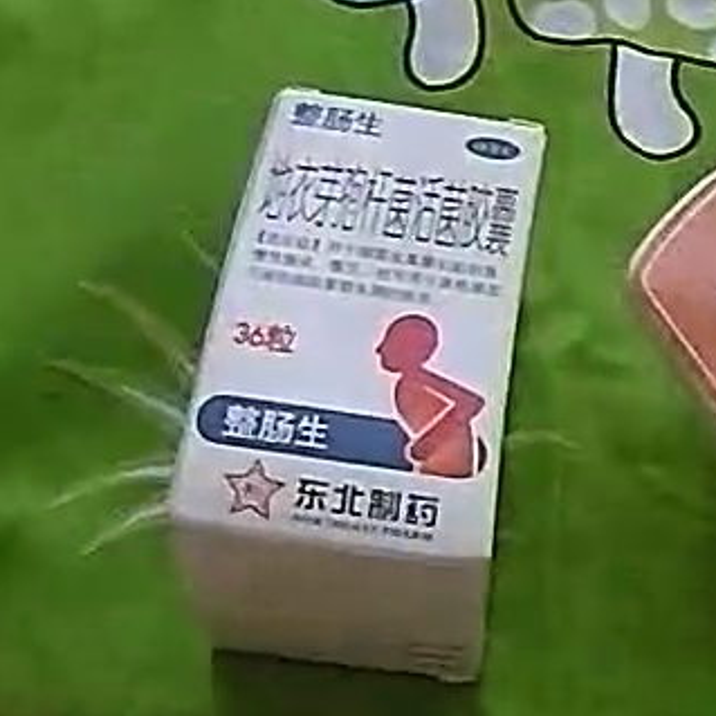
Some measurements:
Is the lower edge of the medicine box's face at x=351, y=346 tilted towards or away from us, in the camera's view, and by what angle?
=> towards by 32°
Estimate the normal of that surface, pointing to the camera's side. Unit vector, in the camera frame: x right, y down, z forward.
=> [-0.03, -0.52, -0.85]
